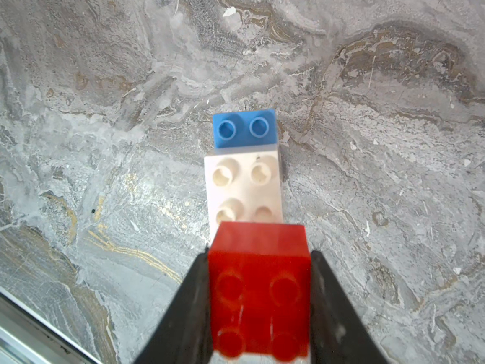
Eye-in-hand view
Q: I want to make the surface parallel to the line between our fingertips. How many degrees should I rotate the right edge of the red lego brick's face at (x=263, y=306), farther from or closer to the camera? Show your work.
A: Normal (right, down, forward): x=-0.11, y=0.15, z=-0.98
Line between the fingertips: x=1.00, y=0.02, z=-0.07
Result: turn it 2 degrees farther from the camera
